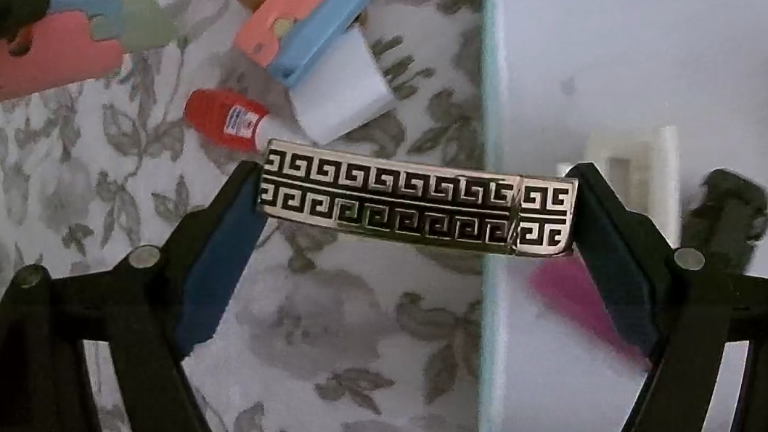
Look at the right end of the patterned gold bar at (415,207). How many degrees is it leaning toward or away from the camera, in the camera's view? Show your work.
Ends: right (572,225); left (260,175)
Axis, left to right (right, down, forward): (0.98, 0.18, -0.12)
Result: 3° toward.
